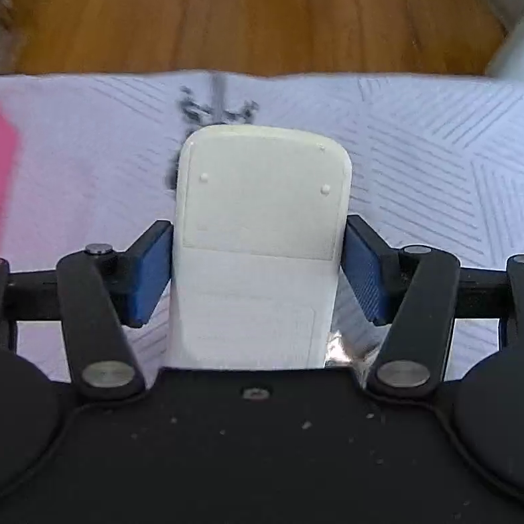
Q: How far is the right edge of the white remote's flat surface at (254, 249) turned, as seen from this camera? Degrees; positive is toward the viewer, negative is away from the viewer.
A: 2
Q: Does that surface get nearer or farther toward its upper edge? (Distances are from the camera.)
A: nearer
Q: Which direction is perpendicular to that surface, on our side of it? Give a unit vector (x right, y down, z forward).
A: x=-0.02, y=0.25, z=-0.97
